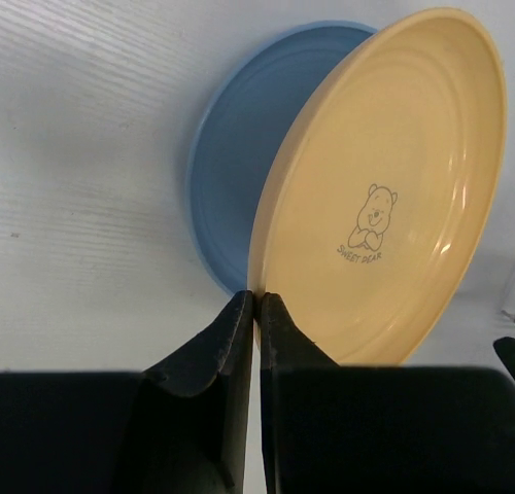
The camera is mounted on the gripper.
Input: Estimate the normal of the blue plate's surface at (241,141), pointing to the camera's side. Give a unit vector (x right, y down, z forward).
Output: [0.41, 0.37, -0.83]
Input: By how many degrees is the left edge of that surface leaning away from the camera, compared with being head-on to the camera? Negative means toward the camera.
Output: -22
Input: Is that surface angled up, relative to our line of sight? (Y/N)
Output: N
